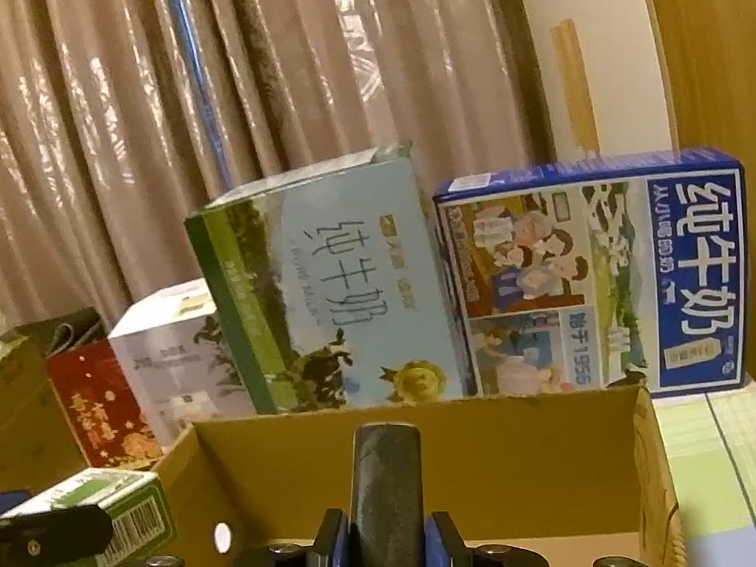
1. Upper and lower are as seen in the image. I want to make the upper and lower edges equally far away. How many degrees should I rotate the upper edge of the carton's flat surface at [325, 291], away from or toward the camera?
turn it 22° away from the camera
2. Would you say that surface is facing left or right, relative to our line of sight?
left
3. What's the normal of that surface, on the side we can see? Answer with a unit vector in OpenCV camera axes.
(-0.10, 0.36, -0.93)
